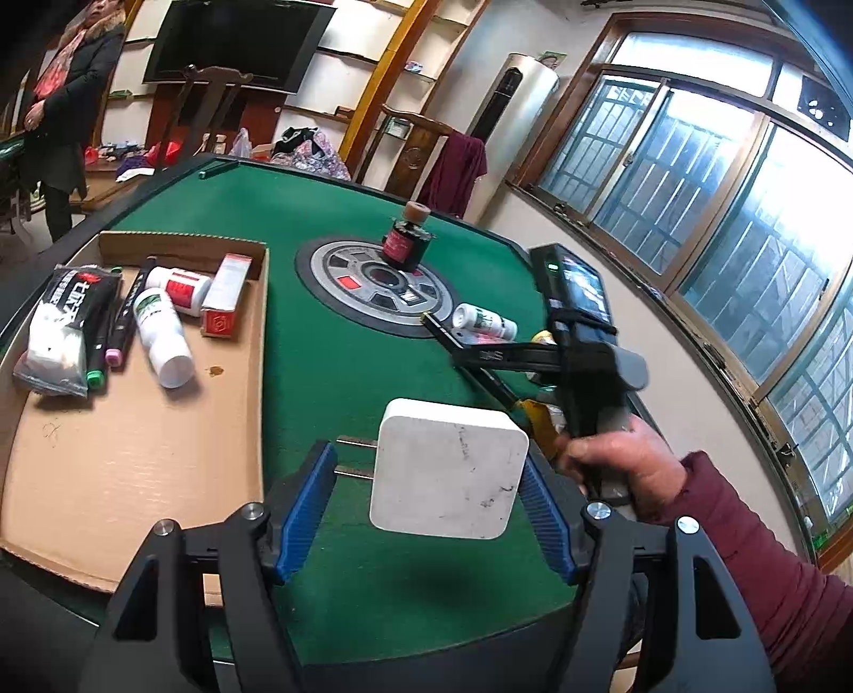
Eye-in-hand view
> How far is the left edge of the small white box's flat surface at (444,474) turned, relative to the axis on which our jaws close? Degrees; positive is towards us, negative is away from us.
-4
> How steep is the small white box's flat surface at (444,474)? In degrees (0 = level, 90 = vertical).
55°
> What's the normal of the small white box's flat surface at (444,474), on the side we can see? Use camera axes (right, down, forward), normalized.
[-0.06, -0.08, -1.00]
